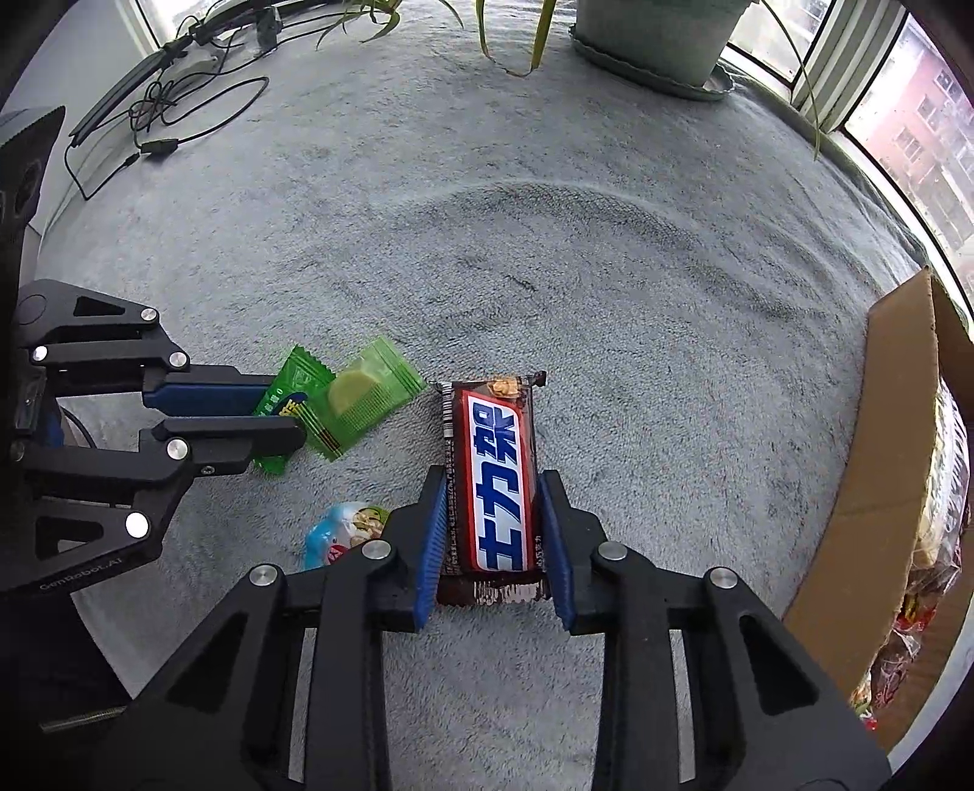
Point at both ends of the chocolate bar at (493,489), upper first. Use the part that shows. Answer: (490,373) and (496,604)
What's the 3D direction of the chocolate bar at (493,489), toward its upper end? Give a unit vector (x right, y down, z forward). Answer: [-0.02, -0.95, 0.31]
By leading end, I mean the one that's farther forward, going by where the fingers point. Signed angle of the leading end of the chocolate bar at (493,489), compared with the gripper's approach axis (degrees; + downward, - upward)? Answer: -56
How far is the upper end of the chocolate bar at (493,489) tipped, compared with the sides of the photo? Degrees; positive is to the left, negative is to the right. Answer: 2
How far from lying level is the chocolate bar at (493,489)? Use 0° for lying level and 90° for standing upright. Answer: 3°
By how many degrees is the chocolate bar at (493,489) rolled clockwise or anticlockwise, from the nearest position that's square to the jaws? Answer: 2° anticlockwise
